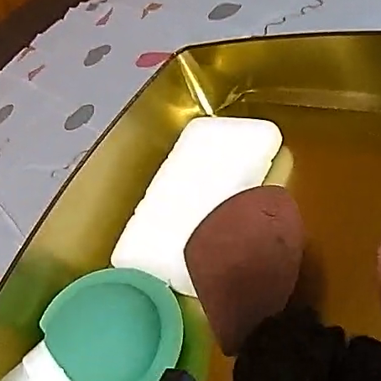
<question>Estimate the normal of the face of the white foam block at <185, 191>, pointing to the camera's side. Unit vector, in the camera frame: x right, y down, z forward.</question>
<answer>[-0.45, -0.58, -0.68]</answer>
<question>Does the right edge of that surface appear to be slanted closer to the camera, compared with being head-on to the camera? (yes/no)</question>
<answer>Yes.</answer>
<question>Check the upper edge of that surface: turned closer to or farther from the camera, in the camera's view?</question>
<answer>Farther.</answer>
